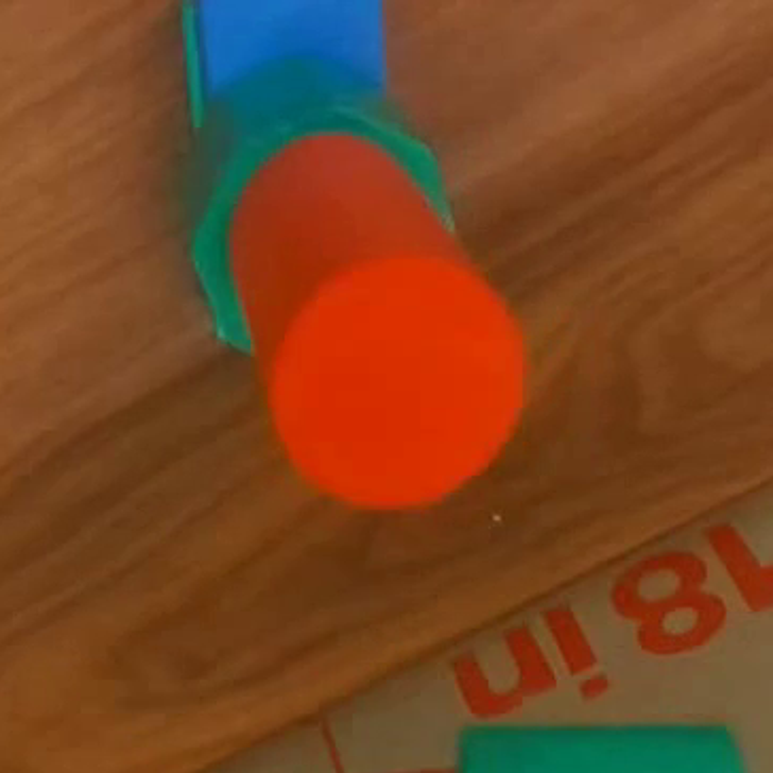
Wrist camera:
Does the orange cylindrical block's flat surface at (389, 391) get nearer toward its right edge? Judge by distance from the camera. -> no
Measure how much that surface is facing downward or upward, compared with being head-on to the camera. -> 25 degrees downward
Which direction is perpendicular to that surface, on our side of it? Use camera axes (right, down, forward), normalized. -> x=0.14, y=0.42, z=-0.90
